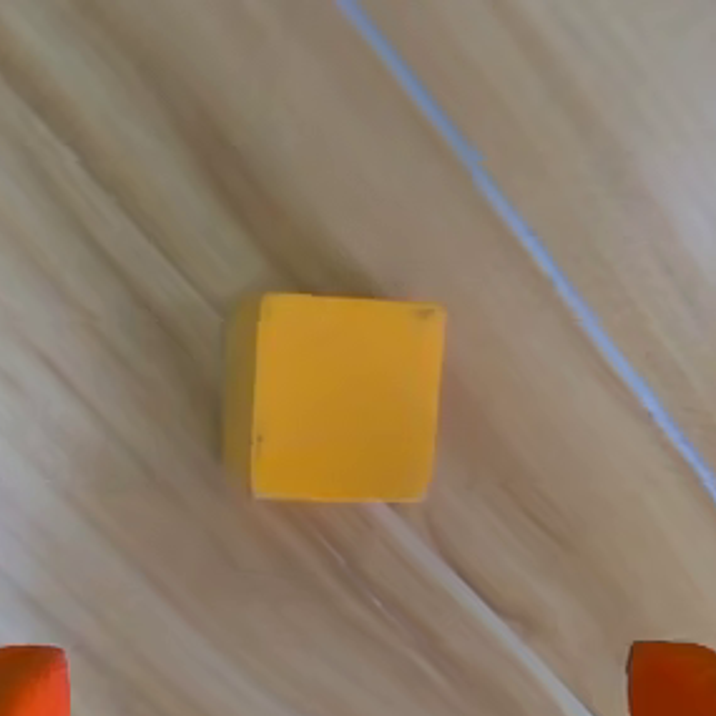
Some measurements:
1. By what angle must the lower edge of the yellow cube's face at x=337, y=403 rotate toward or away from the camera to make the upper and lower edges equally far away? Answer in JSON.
{"turn": "toward", "degrees": 4}
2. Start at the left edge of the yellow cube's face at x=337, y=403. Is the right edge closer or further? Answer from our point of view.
further
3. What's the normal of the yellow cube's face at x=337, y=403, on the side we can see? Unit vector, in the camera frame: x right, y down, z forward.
x=0.27, y=0.03, z=-0.96
